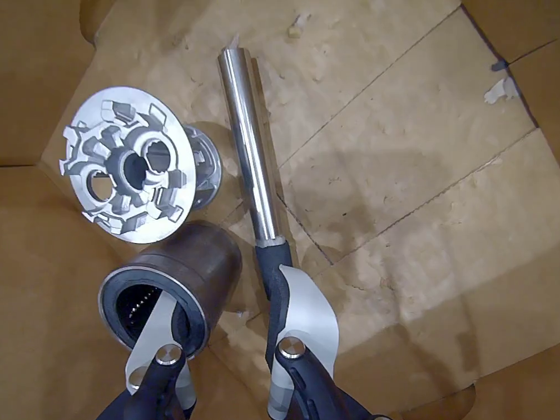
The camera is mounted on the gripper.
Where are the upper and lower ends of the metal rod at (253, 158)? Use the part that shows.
(231, 47) and (270, 245)
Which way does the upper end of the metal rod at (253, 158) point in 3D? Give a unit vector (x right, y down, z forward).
(-0.17, -0.98, -0.08)
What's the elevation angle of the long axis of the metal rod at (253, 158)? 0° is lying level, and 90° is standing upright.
2°
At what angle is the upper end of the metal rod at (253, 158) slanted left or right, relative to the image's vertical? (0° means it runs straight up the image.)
11° left
